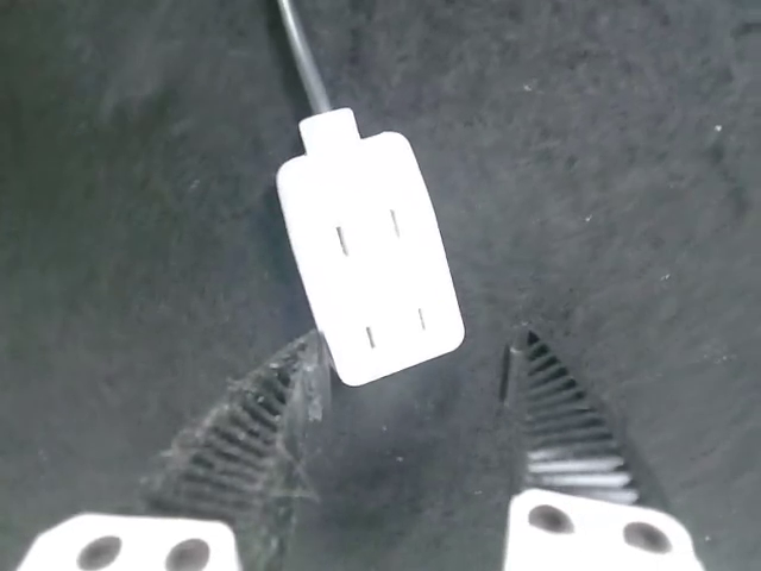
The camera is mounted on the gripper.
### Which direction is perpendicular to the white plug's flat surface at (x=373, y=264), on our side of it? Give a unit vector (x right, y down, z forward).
x=0.13, y=0.17, z=-0.98

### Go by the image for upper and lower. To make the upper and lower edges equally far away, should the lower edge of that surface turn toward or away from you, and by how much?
turn it toward me by 7 degrees

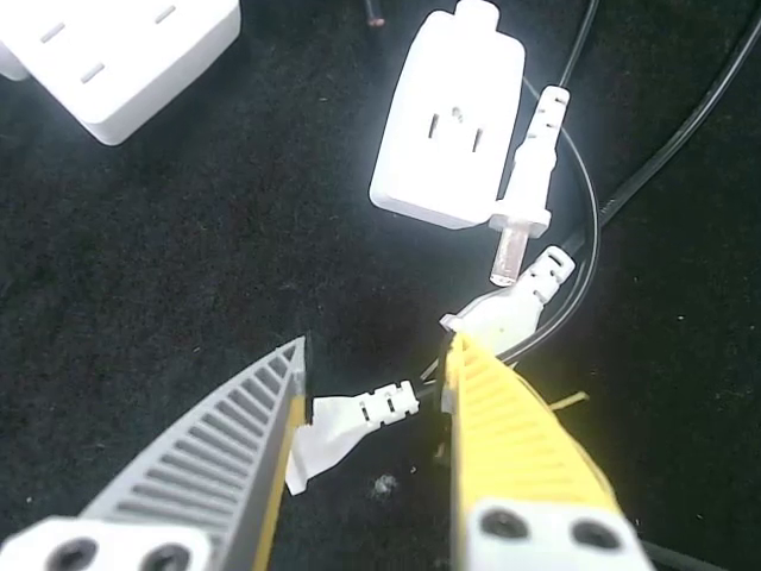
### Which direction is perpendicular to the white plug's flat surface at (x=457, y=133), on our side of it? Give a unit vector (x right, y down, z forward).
x=0.12, y=-0.02, z=-0.99

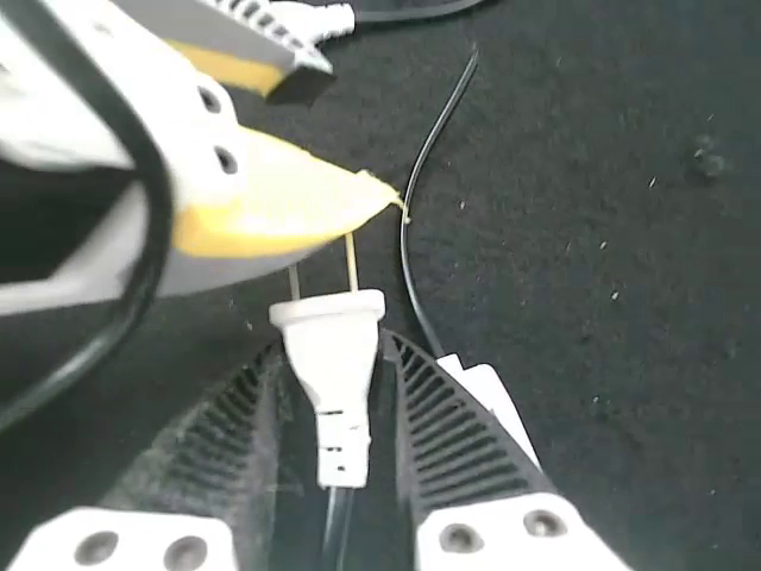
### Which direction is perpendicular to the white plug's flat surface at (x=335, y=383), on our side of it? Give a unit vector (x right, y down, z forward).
x=-0.02, y=-0.26, z=-0.97

